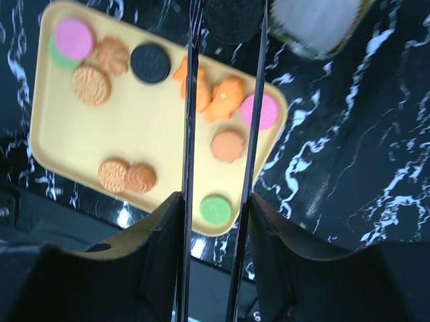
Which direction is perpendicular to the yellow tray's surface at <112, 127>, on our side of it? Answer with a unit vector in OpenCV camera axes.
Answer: [-0.14, 0.35, -0.93]
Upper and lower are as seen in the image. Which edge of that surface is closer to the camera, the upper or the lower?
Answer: The upper edge.
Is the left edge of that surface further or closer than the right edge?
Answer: Further.
